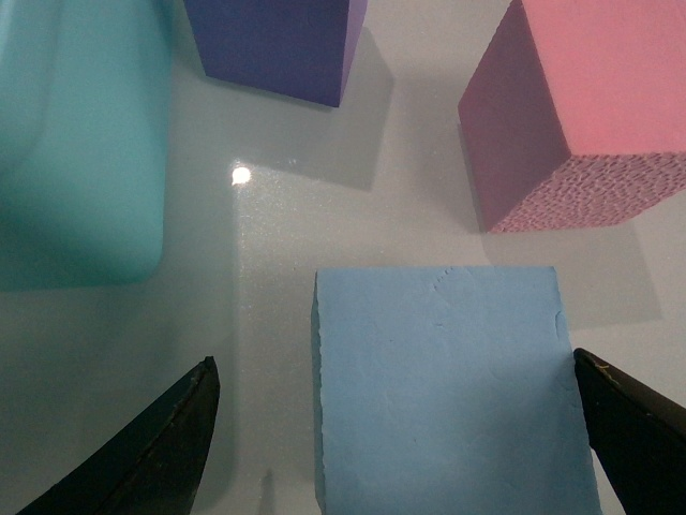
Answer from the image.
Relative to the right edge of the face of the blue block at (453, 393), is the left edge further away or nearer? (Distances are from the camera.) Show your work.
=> Normal (right, down, forward): (0.08, -0.36, -0.93)
Result: Nearer.
